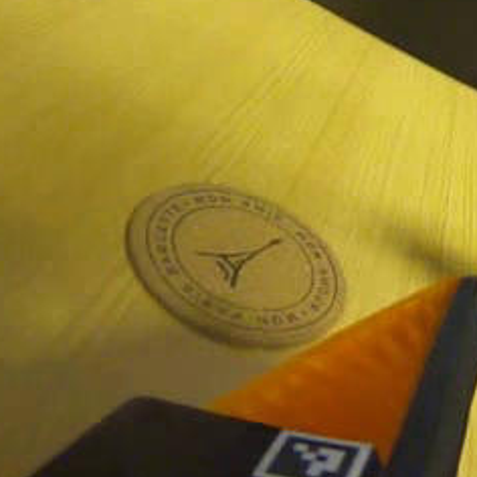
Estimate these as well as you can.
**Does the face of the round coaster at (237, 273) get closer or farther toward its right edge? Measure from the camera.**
Farther

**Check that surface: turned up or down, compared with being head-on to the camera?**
Up

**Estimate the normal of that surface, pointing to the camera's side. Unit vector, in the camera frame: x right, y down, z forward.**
(0.34, -0.61, -0.72)

